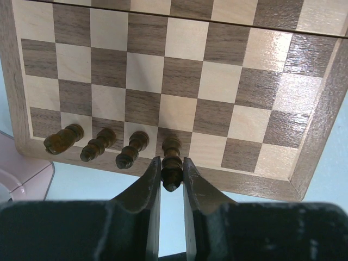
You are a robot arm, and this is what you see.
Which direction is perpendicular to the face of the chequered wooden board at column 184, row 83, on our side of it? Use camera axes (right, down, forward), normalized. (-0.12, 0.33, -0.94)
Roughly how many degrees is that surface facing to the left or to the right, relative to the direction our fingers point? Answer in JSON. {"direction": "left", "degrees": 7}
